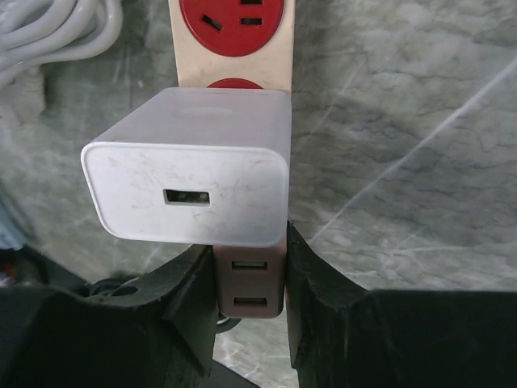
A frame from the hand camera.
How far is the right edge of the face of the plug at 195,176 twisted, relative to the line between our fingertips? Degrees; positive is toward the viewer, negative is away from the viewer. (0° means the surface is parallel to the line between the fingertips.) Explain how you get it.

Normal (right, down, forward): (-0.09, 0.48, -0.87)
Line between the fingertips: (1.00, 0.00, -0.03)
Result: 4

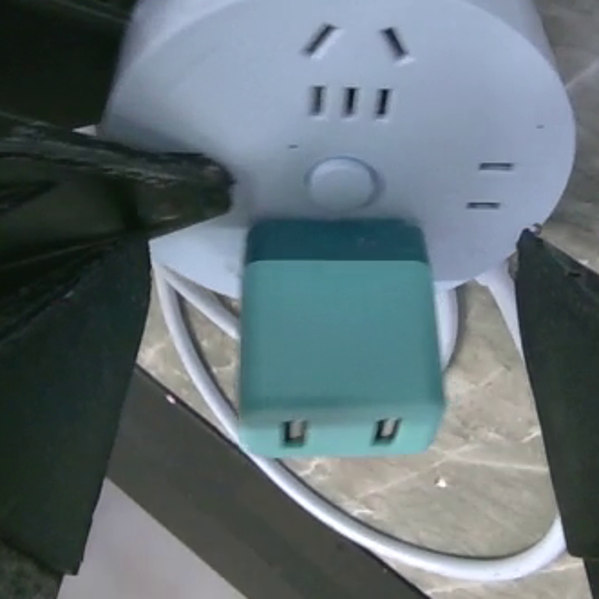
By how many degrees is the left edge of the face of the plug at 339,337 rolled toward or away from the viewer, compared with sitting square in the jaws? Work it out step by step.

Normal (right, down, forward): (-0.05, -0.49, -0.87)
Line between the fingertips: (1.00, 0.01, -0.09)
Result: 1 degree toward

